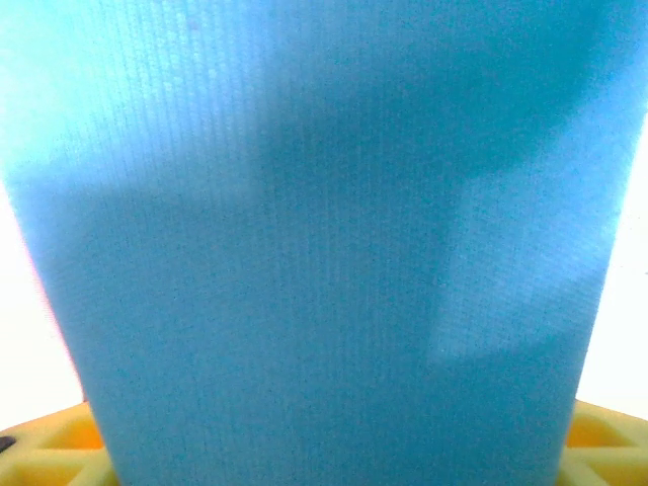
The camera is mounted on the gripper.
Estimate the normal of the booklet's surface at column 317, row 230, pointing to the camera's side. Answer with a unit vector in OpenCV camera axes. (0.03, 0.25, -0.97)
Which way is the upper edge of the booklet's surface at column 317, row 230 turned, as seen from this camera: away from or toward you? toward
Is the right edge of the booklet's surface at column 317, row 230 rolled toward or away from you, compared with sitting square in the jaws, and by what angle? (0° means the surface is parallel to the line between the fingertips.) away by 2 deg
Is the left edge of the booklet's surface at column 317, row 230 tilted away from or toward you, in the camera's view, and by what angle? toward by 1 deg
